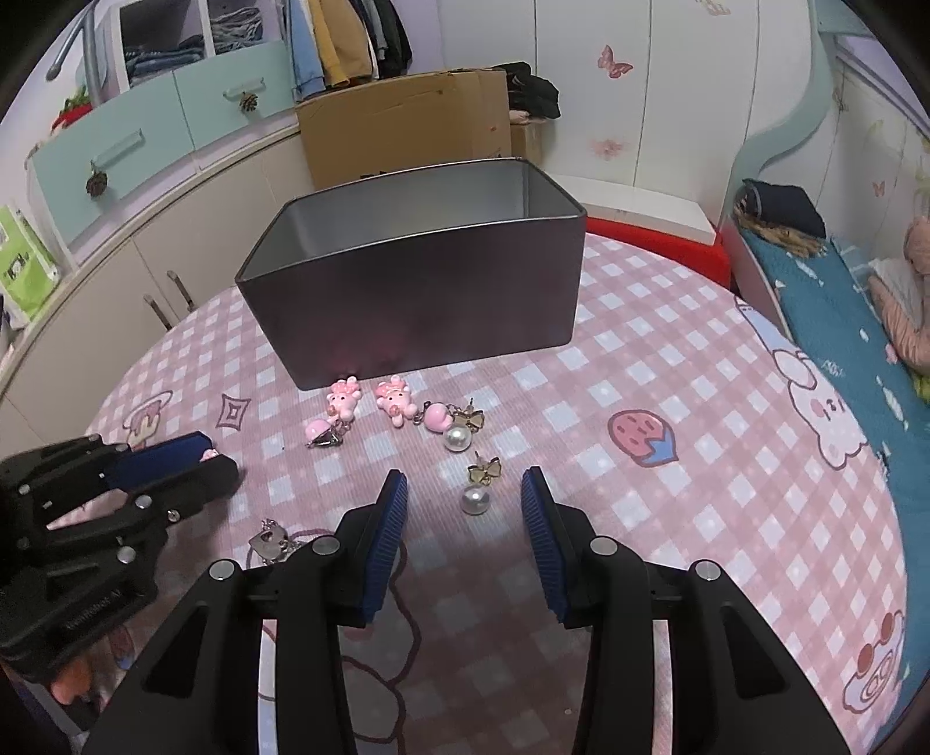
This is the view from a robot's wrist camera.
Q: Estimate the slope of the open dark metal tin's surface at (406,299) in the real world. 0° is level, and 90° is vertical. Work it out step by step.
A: Normal (right, down, forward): [0.15, 0.74, -0.66]
Up: [-0.09, -0.64, -0.76]
Result: 89 deg.
